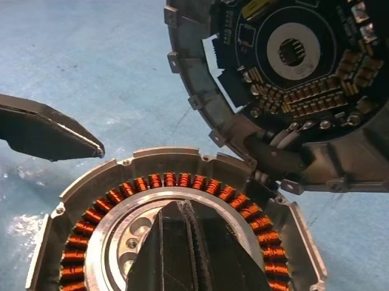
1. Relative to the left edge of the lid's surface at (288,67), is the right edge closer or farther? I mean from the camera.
closer
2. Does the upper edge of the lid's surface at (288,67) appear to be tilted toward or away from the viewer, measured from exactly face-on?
toward
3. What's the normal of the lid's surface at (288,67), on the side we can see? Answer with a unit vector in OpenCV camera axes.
x=-0.69, y=0.43, z=-0.58
